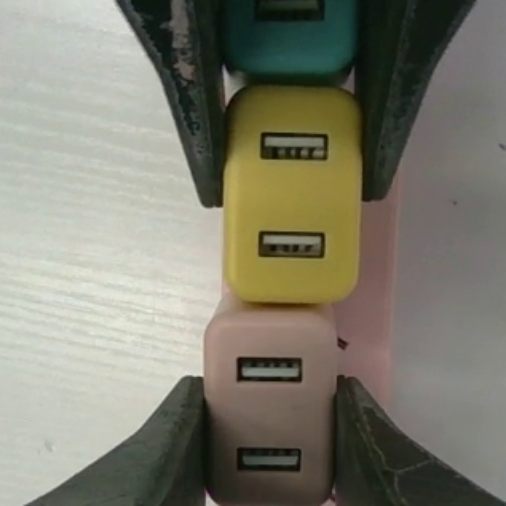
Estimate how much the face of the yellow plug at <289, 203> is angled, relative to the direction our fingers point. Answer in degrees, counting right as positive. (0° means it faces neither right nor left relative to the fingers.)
1
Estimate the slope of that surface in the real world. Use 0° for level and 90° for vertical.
3 degrees
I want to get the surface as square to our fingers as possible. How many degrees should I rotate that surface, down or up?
turn it 42 degrees down
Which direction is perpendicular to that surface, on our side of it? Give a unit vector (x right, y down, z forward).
x=-0.02, y=0.07, z=-1.00
